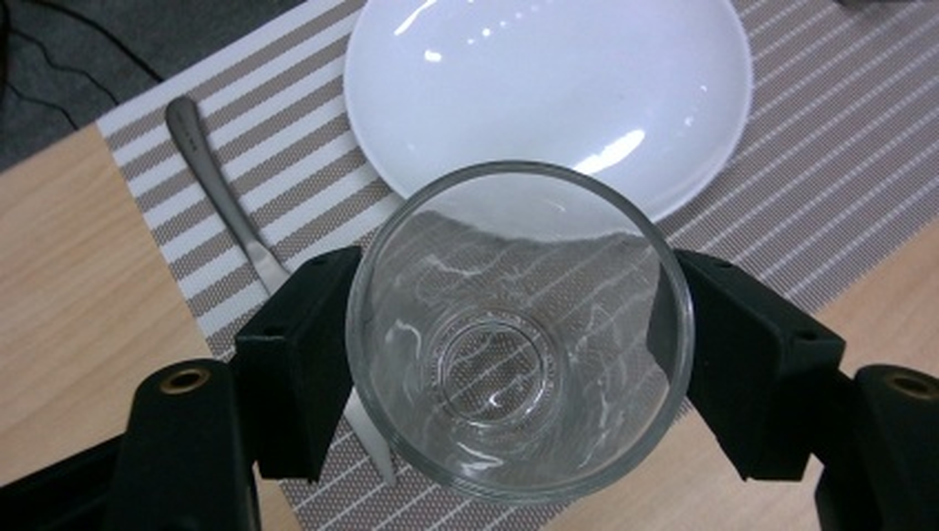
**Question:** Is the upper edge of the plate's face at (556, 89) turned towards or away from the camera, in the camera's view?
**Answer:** Away from the camera.

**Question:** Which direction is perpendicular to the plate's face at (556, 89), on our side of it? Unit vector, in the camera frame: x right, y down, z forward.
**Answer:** [-0.07, -0.30, -0.95]

